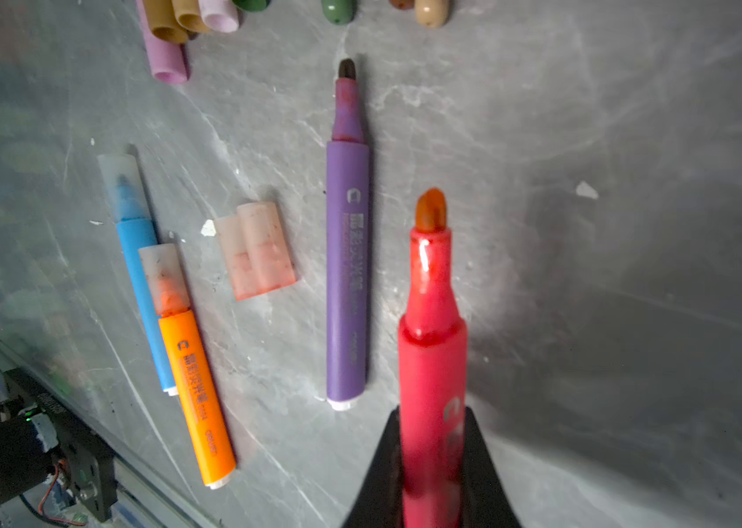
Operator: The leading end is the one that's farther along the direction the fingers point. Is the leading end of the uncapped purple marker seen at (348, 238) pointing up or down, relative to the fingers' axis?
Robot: Up.
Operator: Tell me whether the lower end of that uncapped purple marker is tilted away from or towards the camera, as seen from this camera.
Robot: Away.
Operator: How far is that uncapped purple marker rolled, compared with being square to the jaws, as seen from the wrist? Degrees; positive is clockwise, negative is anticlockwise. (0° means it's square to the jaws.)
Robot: 3
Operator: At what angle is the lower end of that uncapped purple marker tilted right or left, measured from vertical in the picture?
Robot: 0°.
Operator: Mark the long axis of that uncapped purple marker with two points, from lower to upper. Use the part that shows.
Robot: (348, 409) and (349, 59)
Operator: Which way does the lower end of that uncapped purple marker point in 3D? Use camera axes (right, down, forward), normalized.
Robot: x=-0.01, y=0.98, z=0.21
